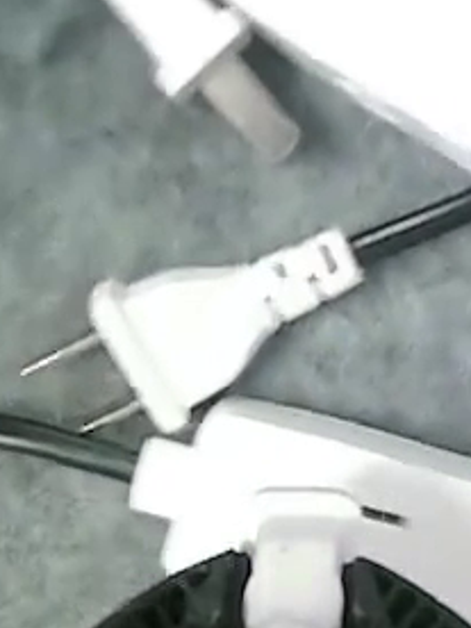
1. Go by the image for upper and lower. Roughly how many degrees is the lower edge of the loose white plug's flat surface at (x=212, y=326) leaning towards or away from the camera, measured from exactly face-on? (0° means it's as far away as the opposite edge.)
away from the camera by 5 degrees
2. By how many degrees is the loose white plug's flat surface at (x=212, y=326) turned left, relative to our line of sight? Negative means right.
4
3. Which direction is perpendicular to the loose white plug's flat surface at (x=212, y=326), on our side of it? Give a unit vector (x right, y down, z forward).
(-0.05, 0.07, -1.00)
